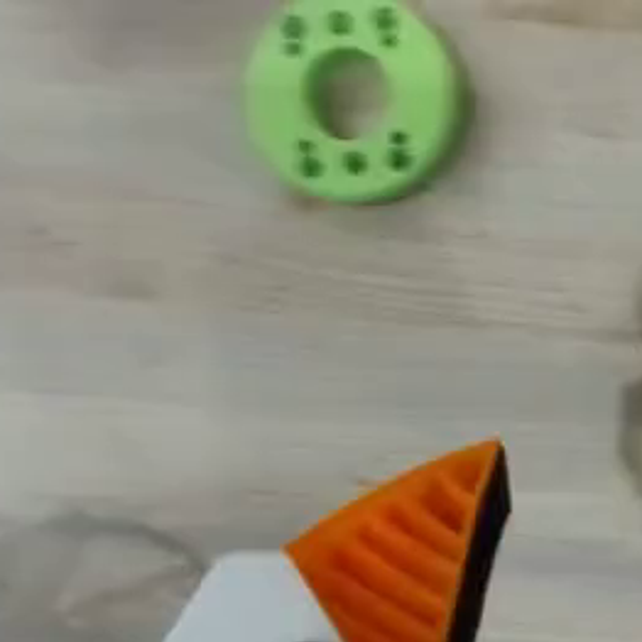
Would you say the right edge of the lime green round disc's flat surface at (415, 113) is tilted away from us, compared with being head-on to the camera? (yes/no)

no

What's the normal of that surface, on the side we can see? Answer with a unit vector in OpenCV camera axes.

x=-0.41, y=0.00, z=-0.91

